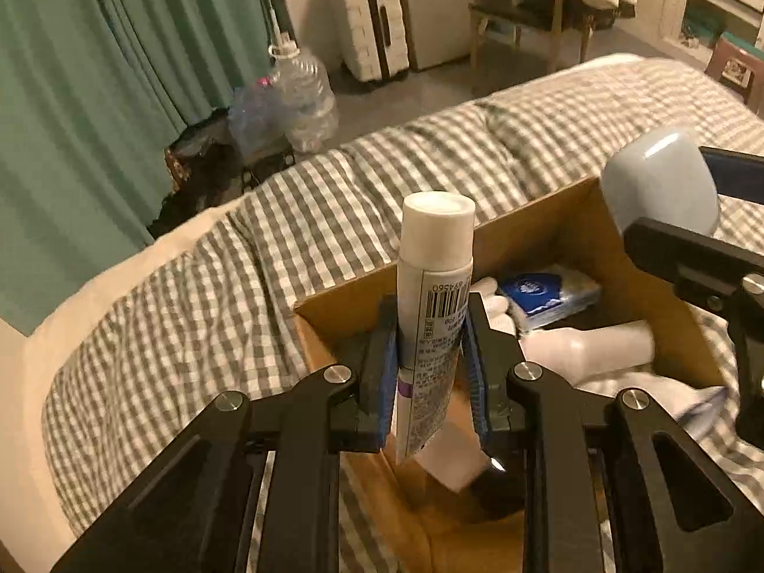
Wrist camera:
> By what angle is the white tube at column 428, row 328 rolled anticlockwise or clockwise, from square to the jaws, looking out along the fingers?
Clockwise by 3°
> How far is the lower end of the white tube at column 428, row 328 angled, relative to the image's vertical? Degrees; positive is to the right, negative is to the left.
-5
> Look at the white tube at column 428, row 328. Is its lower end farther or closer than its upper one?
Farther
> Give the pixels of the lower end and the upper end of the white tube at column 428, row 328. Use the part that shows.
column 416, row 463 and column 439, row 191
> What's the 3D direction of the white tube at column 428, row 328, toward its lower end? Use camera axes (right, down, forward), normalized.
[0.00, 0.83, 0.56]
